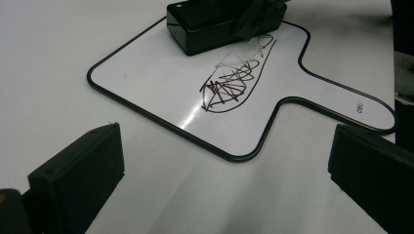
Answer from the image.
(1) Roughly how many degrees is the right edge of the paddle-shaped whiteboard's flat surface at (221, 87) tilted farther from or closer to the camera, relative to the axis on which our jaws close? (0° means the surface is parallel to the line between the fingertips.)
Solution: farther from the camera by 3°
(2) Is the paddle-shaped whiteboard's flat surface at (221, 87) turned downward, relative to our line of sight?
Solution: no
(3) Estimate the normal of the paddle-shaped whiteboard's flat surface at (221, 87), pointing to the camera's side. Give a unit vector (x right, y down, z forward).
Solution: x=0.06, y=-0.60, z=-0.80
